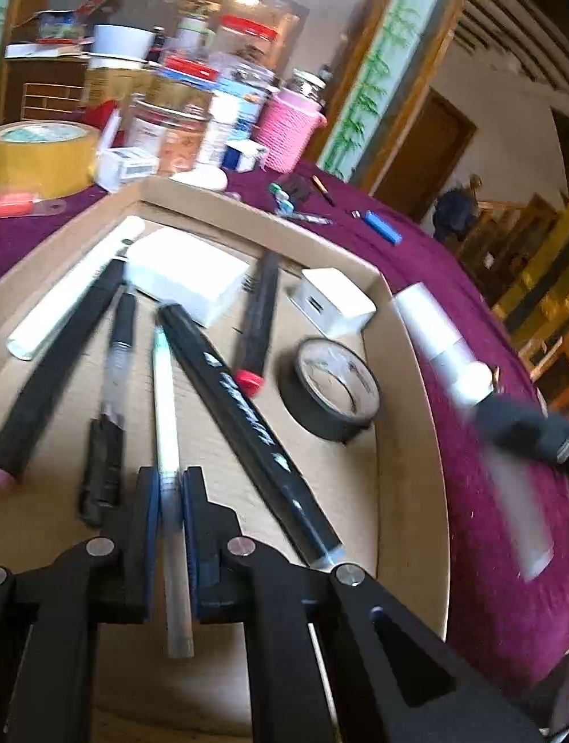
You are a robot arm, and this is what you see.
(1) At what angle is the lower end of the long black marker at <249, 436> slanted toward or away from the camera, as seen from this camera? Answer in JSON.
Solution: {"direction": "toward", "degrees": 18}
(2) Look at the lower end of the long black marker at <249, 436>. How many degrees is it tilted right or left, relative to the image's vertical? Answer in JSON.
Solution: {"direction": "right", "degrees": 32}
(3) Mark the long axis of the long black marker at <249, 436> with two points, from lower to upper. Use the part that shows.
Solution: <328, 568> and <164, 305>
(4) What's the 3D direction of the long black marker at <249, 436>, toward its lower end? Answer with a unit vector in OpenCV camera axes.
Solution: [0.57, 0.75, -0.34]
